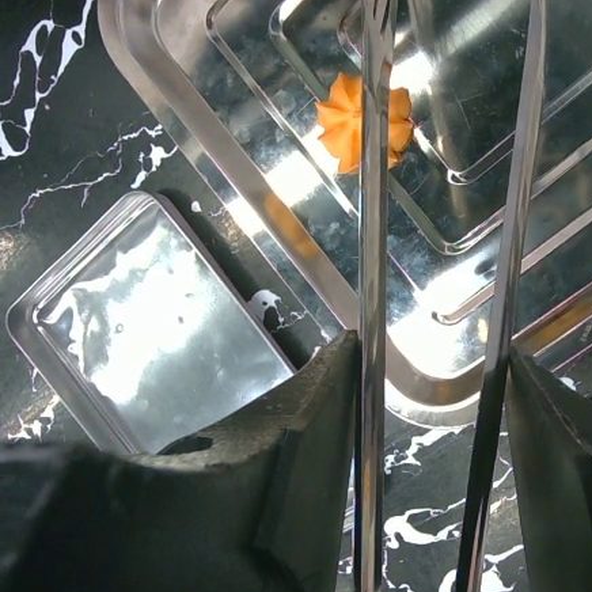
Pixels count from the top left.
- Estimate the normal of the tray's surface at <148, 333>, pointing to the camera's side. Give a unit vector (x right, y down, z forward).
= (-0.44, 0.21, -0.87)
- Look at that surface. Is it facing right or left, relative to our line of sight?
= Left
